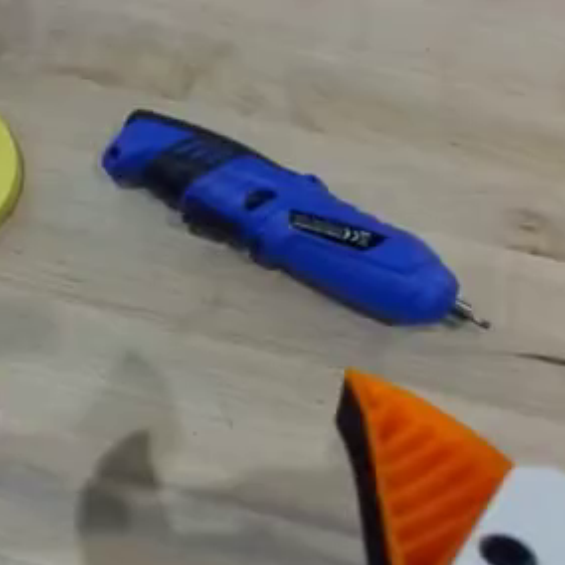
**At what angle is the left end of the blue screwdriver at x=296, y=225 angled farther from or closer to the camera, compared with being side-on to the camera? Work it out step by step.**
Ends: left x=116, y=126; right x=486, y=330
Axis, right to left (right, down, forward): [-0.86, -0.50, 0.07]
Result: Farther by 6°.

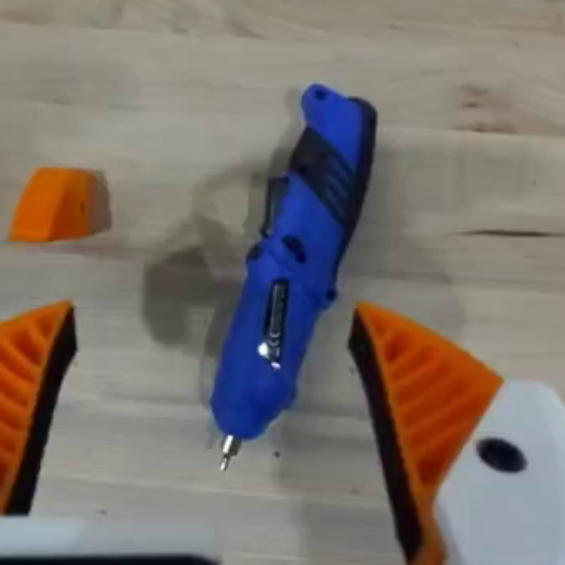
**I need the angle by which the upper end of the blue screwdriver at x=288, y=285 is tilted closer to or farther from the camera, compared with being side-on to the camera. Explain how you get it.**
Ends: upper x=356, y=95; lower x=222, y=470
Axis, lower to upper (right, down, forward): [0.33, -0.94, -0.05]
Result: Closer by 3°.

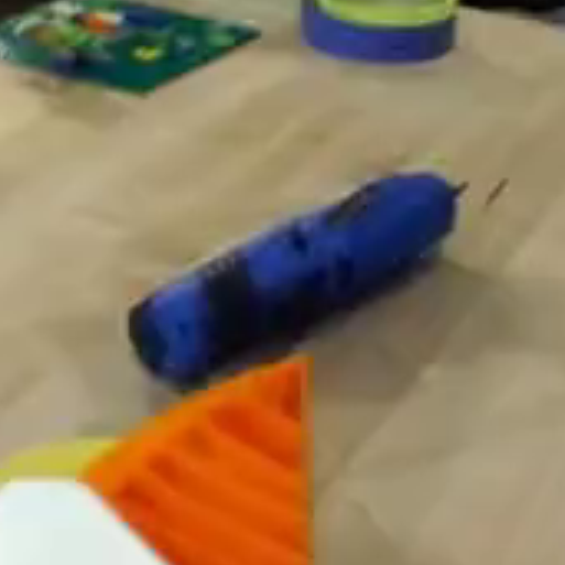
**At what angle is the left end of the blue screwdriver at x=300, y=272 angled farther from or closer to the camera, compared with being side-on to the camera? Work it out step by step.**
Ends: left x=139, y=356; right x=461, y=188
Axis, right to left (right, down, forward): [-0.71, 0.37, -0.60]
Result: Closer by 39°.

